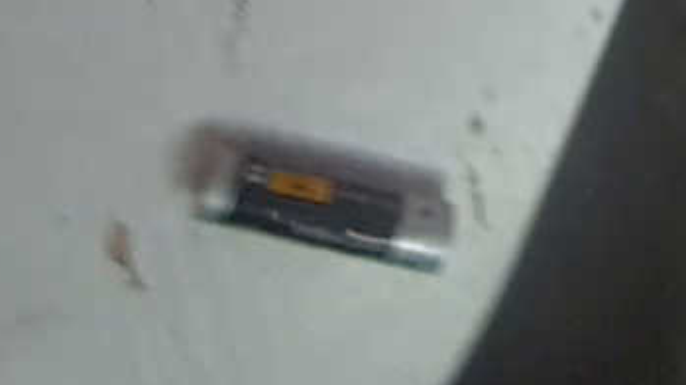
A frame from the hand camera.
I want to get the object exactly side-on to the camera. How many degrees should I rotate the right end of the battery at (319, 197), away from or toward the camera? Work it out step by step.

Ends: right (453, 230); left (181, 164)
Axis, left to right (right, down, forward): [0.93, 0.27, 0.25]
Result: turn it toward the camera by 14°

